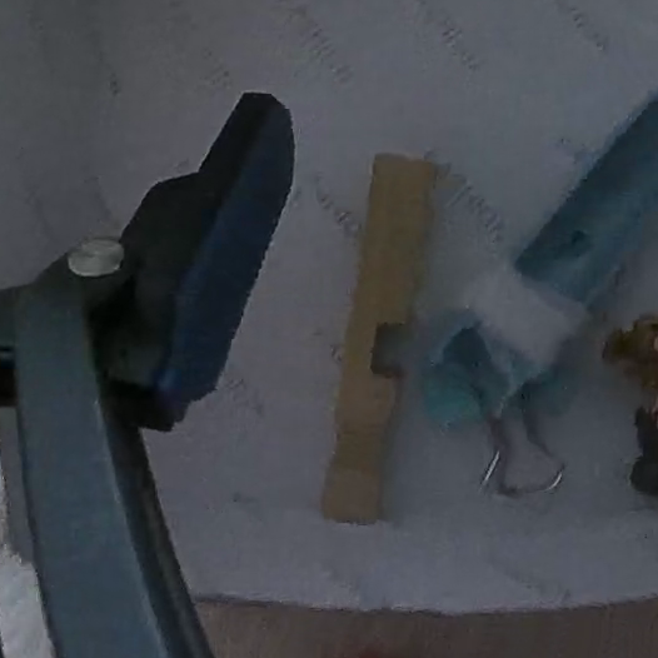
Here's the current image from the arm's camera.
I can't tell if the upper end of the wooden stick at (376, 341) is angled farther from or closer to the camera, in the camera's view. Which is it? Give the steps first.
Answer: Ends: upper (410, 157); lower (344, 522)
Axis, lower to upper (right, down, forward): (0.18, -0.95, -0.27)
Result: Closer.
